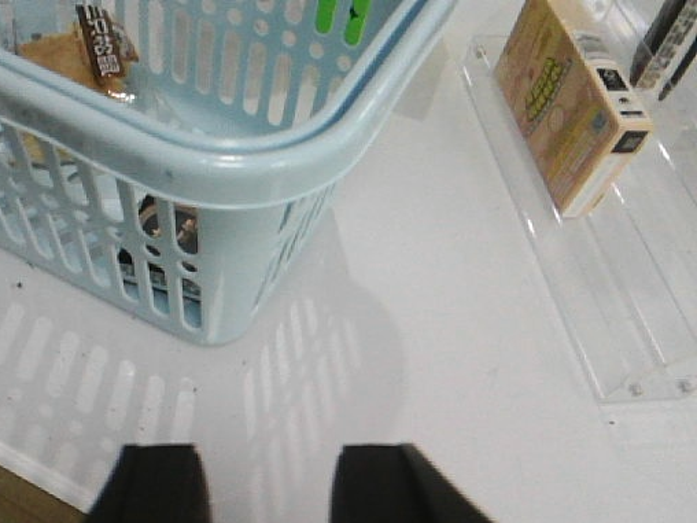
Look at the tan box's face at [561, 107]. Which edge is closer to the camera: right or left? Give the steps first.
Normal (right, down, forward): (-0.96, 0.03, -0.28)
Result: the right edge
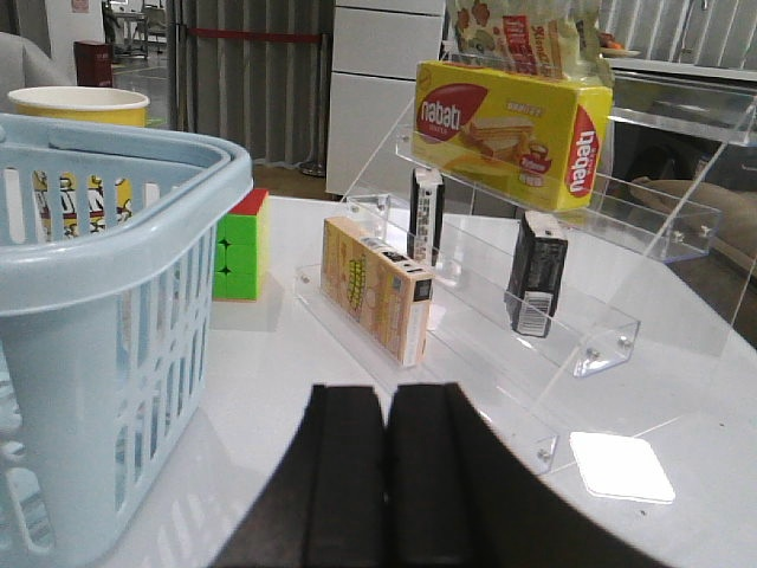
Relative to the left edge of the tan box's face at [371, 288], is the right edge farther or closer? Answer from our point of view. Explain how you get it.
Normal (right, down, forward): (-0.86, 0.13, -0.50)
Result: closer
